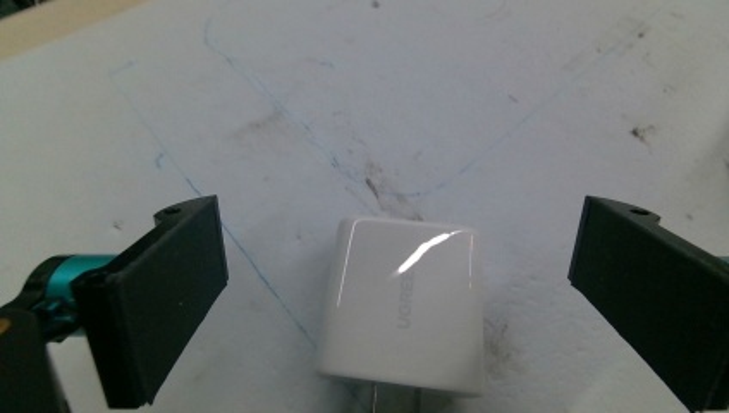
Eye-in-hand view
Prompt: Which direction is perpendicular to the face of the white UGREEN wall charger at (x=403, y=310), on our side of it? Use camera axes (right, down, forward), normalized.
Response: (0.00, -0.47, -0.88)

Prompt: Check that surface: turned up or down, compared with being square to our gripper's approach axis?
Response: Up

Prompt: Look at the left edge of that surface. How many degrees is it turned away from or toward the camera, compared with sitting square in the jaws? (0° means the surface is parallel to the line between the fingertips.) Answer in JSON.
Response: {"direction": "none", "degrees": 0}

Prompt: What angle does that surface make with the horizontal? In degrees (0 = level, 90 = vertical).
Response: 1°

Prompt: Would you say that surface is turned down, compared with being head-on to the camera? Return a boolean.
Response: False

